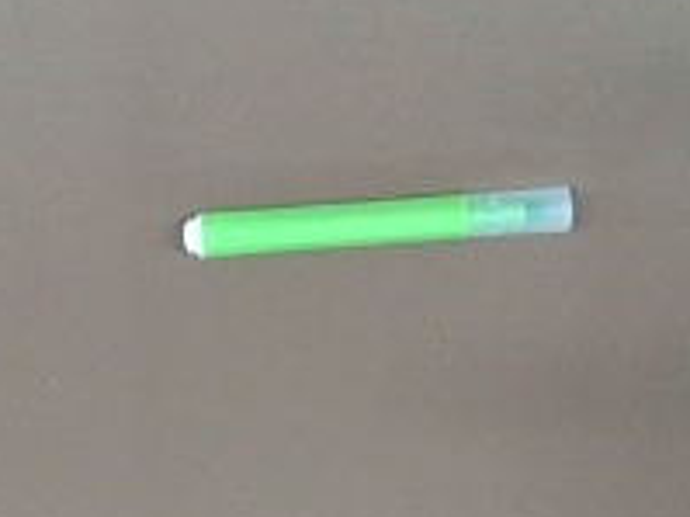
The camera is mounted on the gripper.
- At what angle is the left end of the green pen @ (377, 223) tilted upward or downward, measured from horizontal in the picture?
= Downward by 4 deg.
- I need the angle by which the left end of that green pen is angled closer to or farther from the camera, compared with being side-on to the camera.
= Closer to the camera by 1 deg.
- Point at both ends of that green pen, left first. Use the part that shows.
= (184, 236) and (573, 209)
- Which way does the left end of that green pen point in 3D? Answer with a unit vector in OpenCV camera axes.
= (-1.00, 0.06, 0.00)
